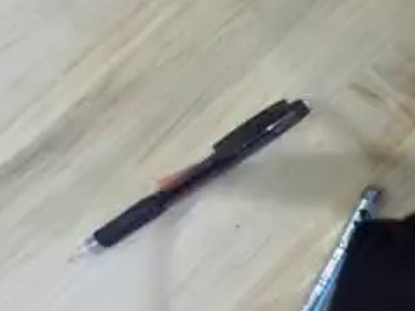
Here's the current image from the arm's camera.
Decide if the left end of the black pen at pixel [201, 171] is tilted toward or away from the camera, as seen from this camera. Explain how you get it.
Ends: left [83, 252]; right [302, 101]
Axis, right to left (right, down, forward): x=-0.79, y=0.60, z=0.13
Result: away
